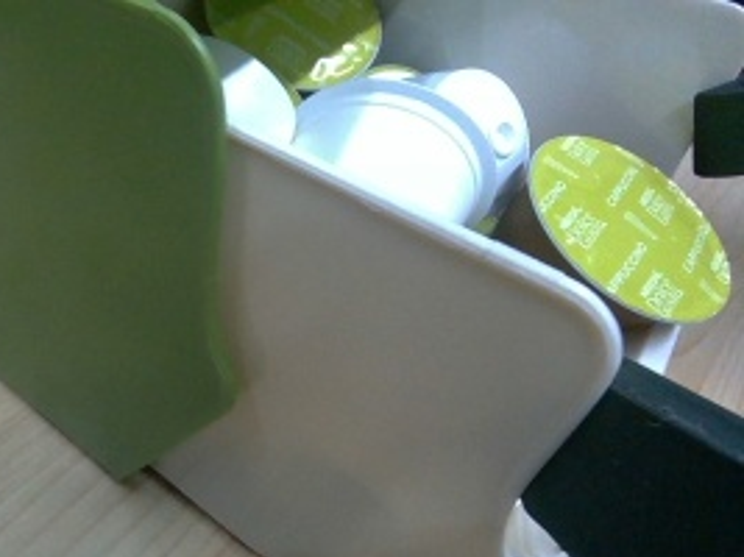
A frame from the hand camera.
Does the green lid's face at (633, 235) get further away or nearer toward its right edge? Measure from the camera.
further away
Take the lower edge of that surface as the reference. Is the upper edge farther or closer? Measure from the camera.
farther
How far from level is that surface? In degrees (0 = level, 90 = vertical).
20°
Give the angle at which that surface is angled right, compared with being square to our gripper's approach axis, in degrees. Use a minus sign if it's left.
14
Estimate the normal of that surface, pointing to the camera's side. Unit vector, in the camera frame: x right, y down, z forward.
x=0.46, y=-0.49, z=-0.74
